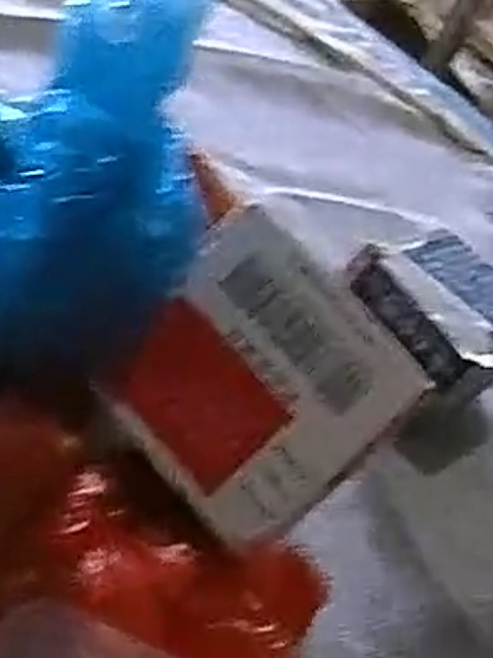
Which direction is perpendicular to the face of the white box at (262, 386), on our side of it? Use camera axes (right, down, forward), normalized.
(0.00, -0.22, -0.97)

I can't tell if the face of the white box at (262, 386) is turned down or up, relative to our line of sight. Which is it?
Up.

